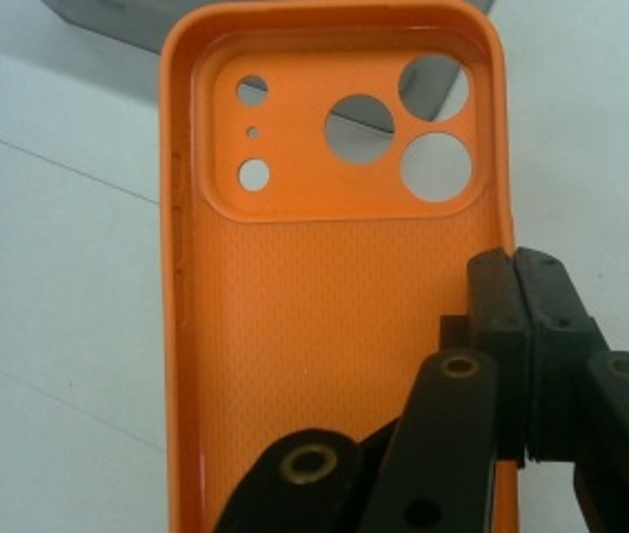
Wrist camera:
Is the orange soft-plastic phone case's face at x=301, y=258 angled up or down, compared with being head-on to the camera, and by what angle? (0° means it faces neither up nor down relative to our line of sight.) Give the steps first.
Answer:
Normal (right, down, forward): (-0.27, -0.01, -0.96)
Result: up by 2°
